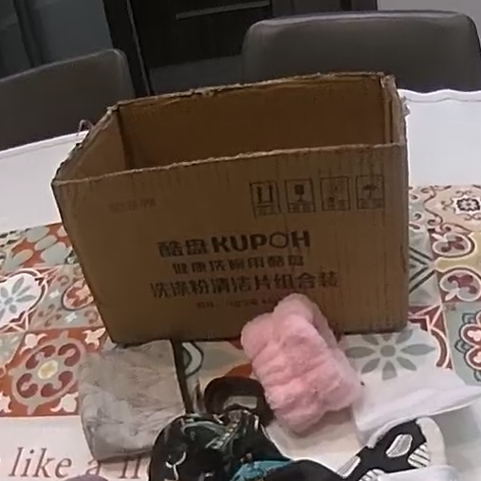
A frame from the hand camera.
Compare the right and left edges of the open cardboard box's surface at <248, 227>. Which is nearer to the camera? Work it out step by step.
Normal (right, down, forward): x=-0.14, y=0.58, z=-0.81
Result: right

